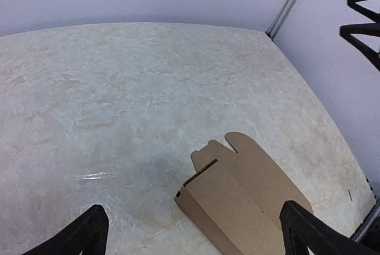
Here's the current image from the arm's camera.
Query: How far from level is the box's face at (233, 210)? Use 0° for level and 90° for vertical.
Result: 16°
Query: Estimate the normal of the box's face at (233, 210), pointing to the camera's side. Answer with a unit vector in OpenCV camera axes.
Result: x=0.05, y=-0.41, z=-0.91
